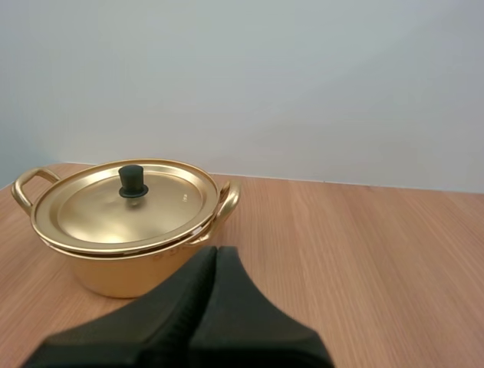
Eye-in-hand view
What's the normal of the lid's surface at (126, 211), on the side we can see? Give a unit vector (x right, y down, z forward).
(0.02, -0.87, -0.49)
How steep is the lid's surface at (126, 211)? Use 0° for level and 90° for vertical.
2°
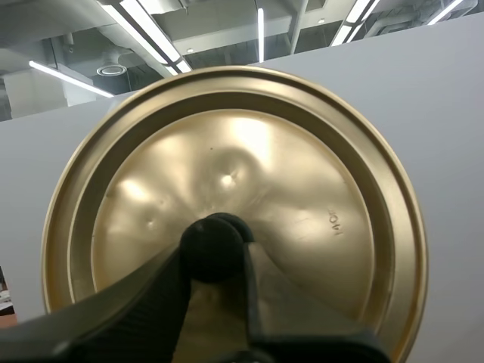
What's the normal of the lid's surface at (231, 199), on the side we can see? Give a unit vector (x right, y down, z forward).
(-0.11, -0.16, -0.98)
